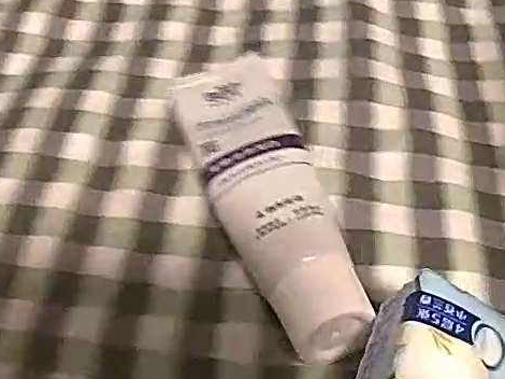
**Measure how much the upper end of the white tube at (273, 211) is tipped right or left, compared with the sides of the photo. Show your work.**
Ends: upper (209, 65); lower (341, 356)
Result: 24 degrees left.

